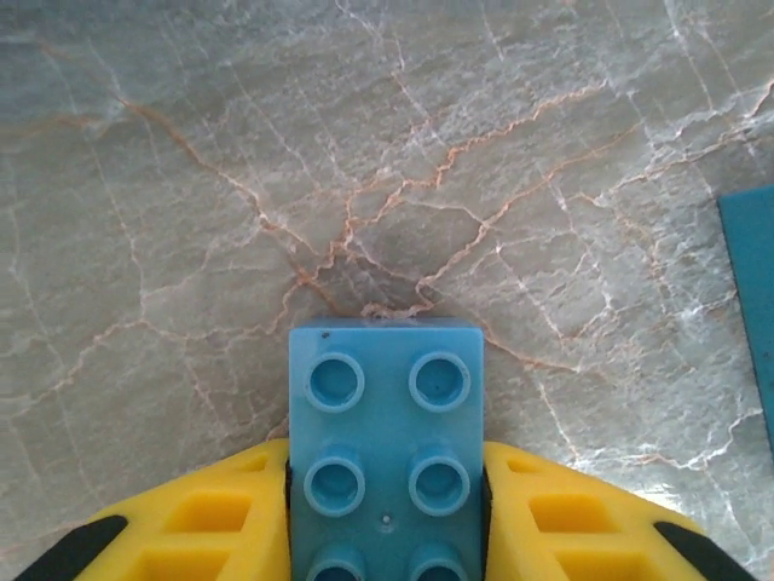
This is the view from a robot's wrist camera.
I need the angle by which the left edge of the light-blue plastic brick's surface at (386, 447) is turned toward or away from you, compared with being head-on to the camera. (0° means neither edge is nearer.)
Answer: 2° toward me.
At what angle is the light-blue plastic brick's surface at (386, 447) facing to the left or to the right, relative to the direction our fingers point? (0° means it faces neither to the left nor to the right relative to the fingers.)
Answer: 3° to the right.
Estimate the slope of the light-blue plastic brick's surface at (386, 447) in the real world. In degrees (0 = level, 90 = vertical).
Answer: 1°.
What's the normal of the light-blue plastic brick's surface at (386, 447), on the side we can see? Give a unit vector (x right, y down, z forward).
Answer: (0.04, 0.02, -1.00)
